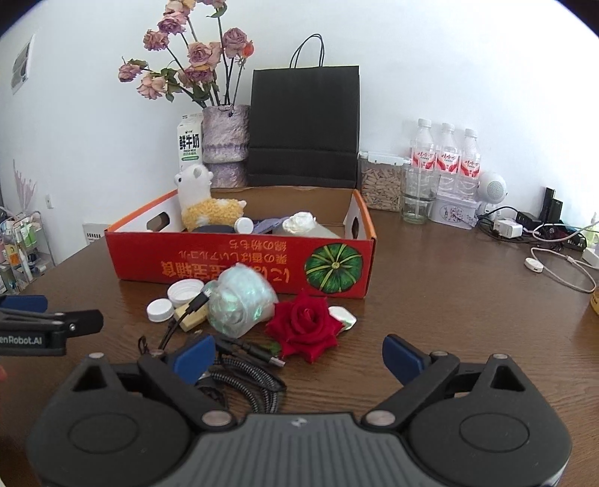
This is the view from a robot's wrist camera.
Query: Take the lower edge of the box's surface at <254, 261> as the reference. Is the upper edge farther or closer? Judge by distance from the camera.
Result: closer
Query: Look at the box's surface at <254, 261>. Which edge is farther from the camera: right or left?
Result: left
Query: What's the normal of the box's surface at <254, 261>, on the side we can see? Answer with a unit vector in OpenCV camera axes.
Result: x=-0.09, y=0.45, z=-0.89
